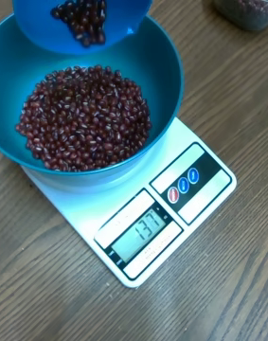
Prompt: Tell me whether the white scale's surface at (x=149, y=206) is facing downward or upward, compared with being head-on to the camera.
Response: up

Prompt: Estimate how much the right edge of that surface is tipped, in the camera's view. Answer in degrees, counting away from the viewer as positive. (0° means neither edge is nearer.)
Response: 7

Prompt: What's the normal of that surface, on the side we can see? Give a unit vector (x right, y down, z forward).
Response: x=0.08, y=-0.27, z=-0.96

